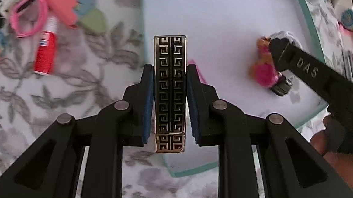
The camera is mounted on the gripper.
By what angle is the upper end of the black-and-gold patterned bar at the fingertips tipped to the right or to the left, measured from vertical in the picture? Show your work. Ends: upper [170, 35]; lower [170, 153]
Result: 0 degrees
